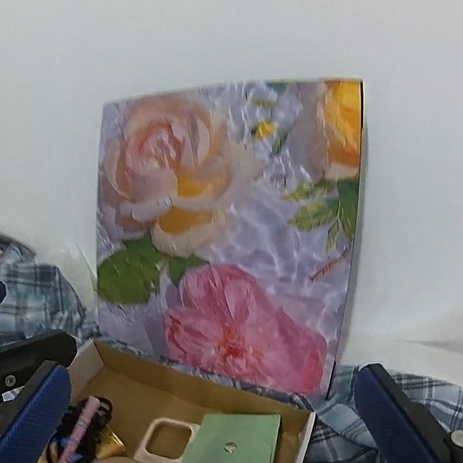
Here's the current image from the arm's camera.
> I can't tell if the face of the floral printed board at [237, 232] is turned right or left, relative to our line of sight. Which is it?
left
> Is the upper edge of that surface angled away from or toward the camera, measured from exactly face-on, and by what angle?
4 degrees toward
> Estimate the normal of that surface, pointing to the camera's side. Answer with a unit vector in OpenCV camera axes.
(-0.42, 0.06, -0.91)
